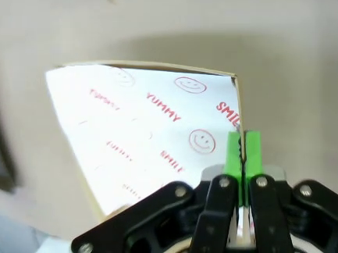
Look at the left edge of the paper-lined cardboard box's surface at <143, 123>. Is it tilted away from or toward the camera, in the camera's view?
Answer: Away
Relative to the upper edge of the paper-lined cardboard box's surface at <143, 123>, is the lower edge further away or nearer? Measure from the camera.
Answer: Further away
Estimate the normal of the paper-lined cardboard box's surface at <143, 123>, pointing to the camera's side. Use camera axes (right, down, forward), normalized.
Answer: (-0.29, 0.53, -0.79)
